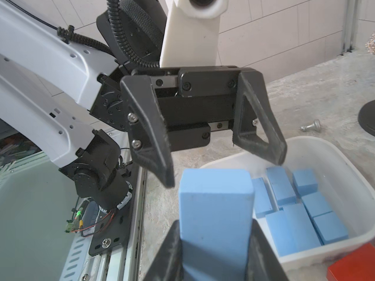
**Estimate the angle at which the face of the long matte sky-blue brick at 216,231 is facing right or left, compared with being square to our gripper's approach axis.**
0°

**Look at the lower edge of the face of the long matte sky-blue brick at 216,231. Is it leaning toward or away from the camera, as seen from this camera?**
away

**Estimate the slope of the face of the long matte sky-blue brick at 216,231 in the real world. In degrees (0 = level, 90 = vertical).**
73°

